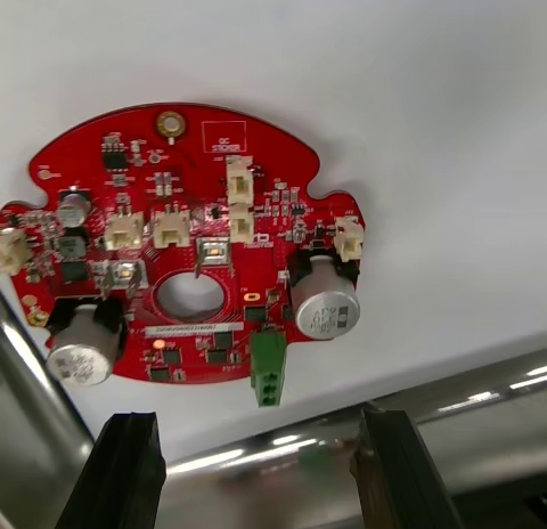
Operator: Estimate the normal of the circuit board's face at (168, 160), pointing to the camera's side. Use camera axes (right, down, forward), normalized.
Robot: [0.12, 0.62, -0.77]
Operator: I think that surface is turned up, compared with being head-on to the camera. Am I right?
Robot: no
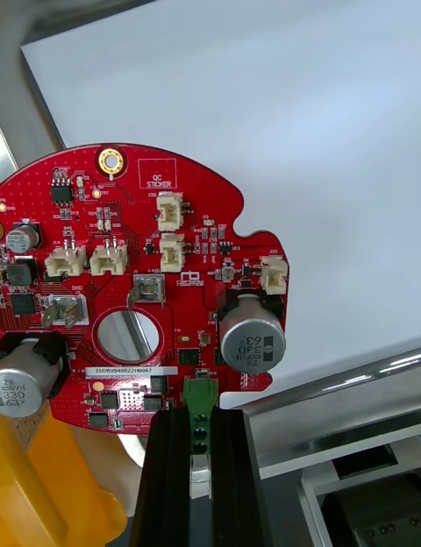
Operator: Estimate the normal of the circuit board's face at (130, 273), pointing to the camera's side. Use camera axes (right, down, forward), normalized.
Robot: [0.04, 0.37, -0.93]
